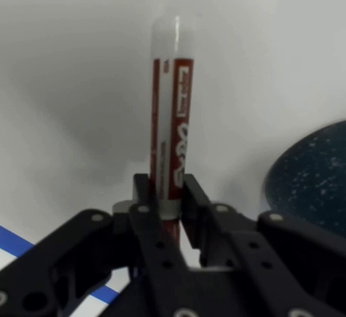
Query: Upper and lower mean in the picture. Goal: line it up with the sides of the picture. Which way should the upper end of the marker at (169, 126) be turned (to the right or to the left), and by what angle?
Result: turn it 3° to the left
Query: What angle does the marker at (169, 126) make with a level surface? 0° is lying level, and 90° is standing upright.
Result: 29°
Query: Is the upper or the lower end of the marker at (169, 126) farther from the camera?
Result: the lower end
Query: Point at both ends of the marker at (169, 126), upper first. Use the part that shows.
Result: (175, 1) and (163, 241)
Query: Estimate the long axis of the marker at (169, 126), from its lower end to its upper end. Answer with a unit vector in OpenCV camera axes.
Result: [0.05, -0.97, -0.25]
